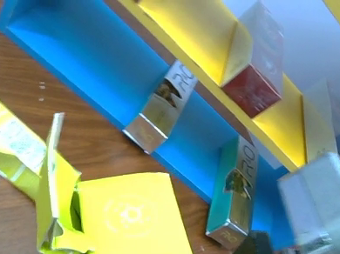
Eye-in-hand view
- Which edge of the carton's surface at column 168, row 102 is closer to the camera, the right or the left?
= The left edge.
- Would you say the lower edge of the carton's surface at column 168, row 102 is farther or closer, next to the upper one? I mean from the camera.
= Closer.
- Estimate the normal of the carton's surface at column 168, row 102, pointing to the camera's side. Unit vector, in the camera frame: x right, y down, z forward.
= x=0.63, y=-0.53, z=-0.56
